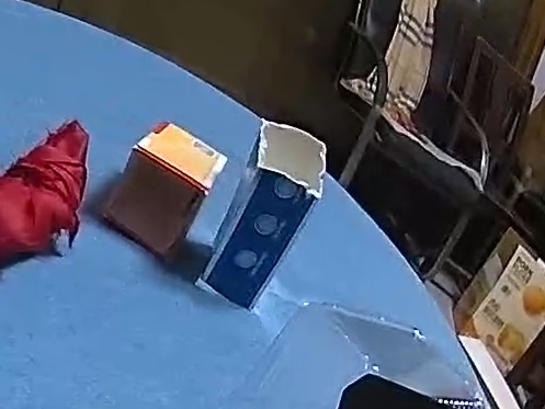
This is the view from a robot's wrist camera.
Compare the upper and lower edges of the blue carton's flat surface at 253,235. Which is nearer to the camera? Upper
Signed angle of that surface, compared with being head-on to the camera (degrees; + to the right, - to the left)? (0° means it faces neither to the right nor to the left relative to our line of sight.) 10
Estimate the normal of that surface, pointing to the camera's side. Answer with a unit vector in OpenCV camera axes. x=0.18, y=0.53, z=-0.83
